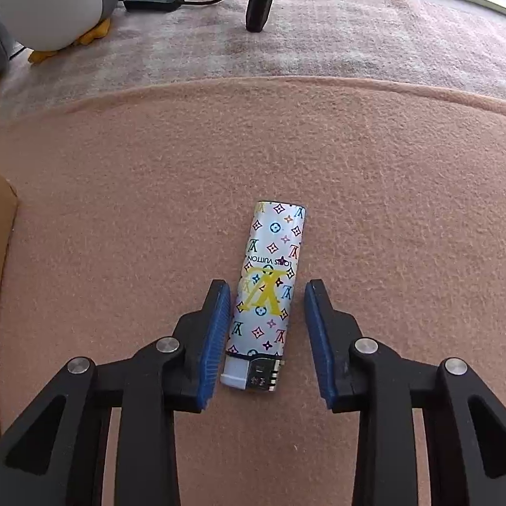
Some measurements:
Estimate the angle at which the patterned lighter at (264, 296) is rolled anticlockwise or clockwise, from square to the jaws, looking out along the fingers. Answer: 12 degrees clockwise
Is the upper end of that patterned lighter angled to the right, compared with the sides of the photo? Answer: yep
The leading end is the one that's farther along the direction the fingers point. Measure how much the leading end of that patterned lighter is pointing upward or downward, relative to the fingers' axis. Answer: 54 degrees up
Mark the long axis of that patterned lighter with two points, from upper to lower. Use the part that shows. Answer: (280, 202) and (247, 390)
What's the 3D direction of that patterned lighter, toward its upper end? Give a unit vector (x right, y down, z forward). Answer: [0.18, -0.96, 0.21]
